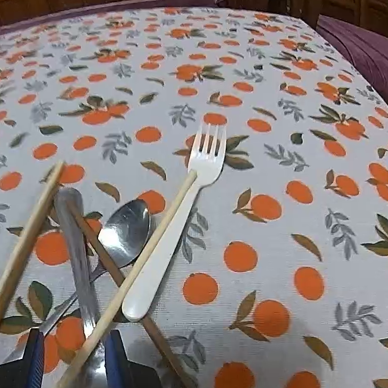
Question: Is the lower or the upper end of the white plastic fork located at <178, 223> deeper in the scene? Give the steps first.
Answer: Ends: lower <128, 319>; upper <222, 125>
Axis, upper to lower (right, down, forward): (-0.32, 0.65, -0.69)
Result: upper

